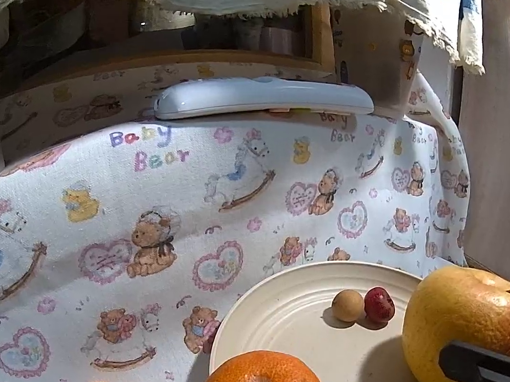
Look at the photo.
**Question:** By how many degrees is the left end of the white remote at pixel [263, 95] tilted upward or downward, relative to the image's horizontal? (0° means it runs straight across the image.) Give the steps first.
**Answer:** Ends: left [152, 105]; right [374, 104]
Result: 0 degrees

